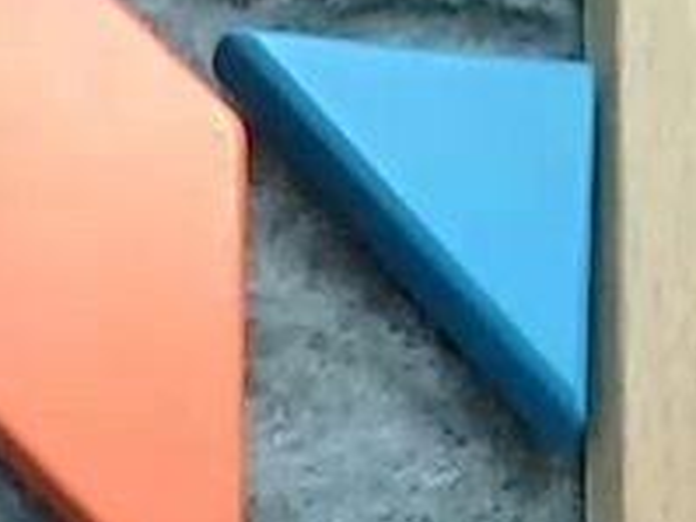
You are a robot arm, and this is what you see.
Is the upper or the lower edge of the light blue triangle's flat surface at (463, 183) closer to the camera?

the lower edge

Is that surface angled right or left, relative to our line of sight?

right

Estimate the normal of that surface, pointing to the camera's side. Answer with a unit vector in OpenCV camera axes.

[0.21, -0.42, -0.89]

